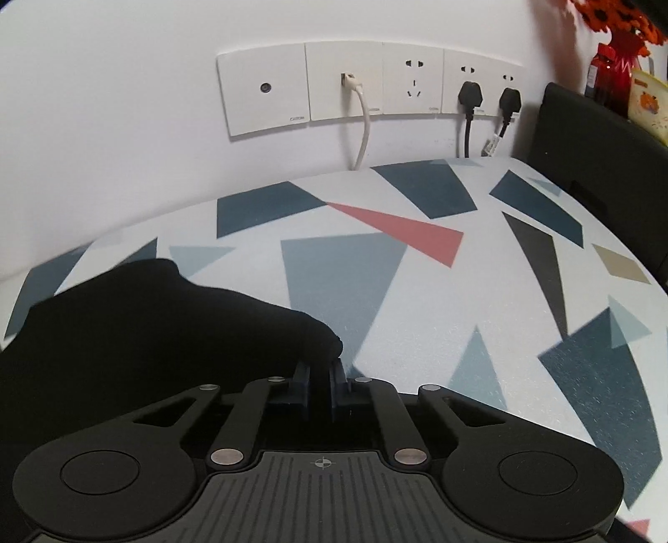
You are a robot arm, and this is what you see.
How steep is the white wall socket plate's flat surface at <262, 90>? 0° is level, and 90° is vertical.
87°
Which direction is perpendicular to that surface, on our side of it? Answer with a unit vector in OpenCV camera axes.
(0.33, 0.62, -0.71)
